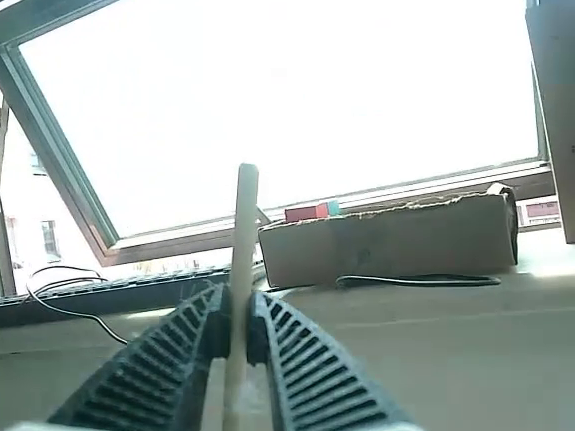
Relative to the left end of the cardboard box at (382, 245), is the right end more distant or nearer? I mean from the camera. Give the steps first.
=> Ends: right (520, 229); left (262, 260)
Axis, left to right (right, down, forward): x=0.90, y=-0.15, z=-0.41
Result: Nearer
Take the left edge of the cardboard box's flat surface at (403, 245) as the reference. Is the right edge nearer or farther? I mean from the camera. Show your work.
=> Normal (right, down, forward): x=-0.37, y=0.25, z=-0.90
Result: Nearer
